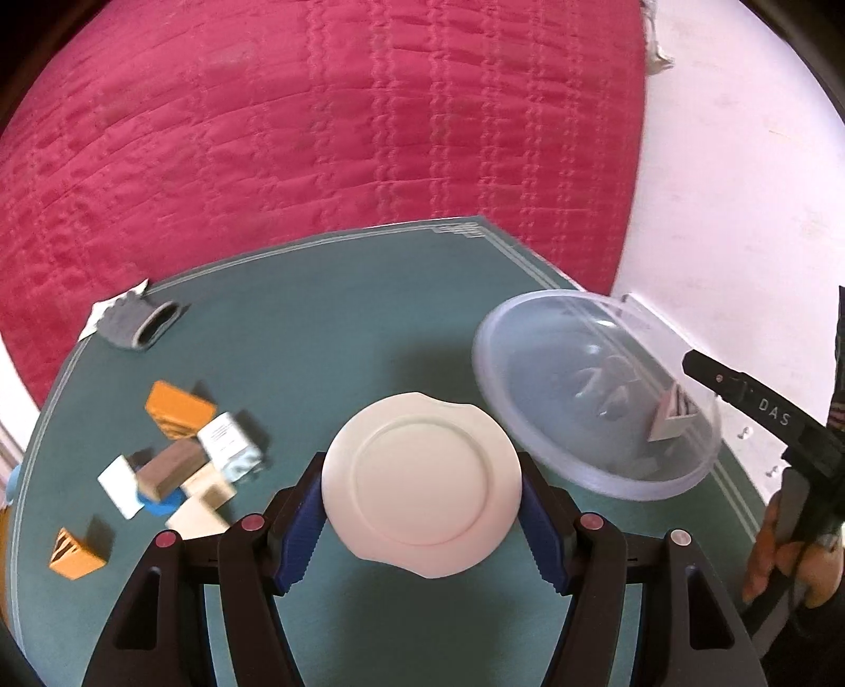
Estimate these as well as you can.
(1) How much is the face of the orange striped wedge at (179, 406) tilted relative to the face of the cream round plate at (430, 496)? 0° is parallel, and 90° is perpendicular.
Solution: 50 degrees
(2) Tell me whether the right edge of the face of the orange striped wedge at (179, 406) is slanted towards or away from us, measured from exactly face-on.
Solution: away from us
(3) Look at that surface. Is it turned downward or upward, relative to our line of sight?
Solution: upward
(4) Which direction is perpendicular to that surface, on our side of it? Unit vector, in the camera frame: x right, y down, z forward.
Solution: (0.72, -0.61, -0.34)
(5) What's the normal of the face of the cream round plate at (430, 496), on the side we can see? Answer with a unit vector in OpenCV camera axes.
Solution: (0.02, -0.59, -0.80)
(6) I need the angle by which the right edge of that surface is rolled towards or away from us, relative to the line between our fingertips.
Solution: 1 degree away from us
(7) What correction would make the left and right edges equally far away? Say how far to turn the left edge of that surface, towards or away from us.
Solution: turn it 2 degrees away from us
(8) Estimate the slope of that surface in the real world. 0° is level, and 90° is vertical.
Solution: 14 degrees
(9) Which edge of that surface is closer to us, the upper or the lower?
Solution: the lower edge
